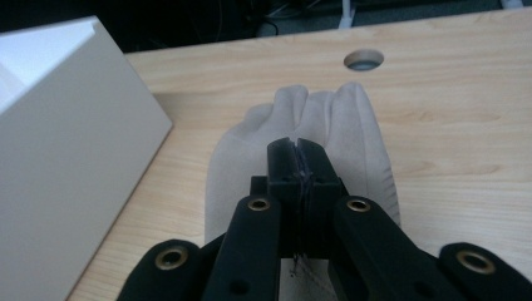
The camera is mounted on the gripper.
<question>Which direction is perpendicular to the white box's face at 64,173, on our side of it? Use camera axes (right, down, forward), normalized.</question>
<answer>[0.94, 0.05, -0.35]</answer>
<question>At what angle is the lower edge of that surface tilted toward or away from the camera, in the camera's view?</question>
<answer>7 deg away</answer>
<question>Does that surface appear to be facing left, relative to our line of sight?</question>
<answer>no</answer>
